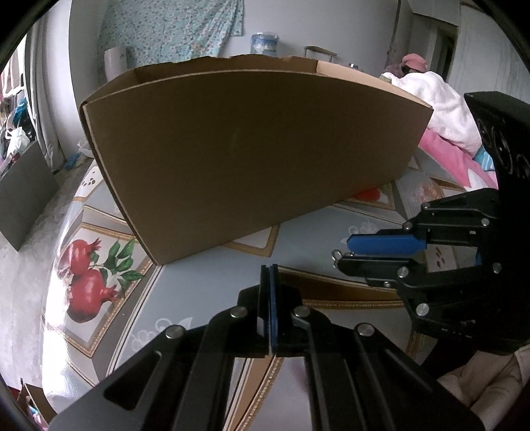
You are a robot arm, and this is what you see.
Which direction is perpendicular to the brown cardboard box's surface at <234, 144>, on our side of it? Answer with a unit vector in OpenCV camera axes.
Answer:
x=0.45, y=0.71, z=-0.54
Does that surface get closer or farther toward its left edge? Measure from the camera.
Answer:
closer
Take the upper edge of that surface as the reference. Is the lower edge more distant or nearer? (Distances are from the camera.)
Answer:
more distant
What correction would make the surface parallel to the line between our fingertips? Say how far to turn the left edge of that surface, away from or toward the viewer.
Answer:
turn it 26 degrees away from the viewer
